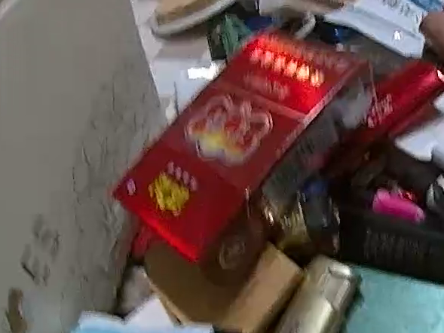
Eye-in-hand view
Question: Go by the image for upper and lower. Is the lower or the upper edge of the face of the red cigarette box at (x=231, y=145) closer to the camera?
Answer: The lower edge.

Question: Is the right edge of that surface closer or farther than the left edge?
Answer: Closer.

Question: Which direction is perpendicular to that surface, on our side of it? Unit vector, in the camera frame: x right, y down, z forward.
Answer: x=-0.41, y=-0.58, z=-0.70

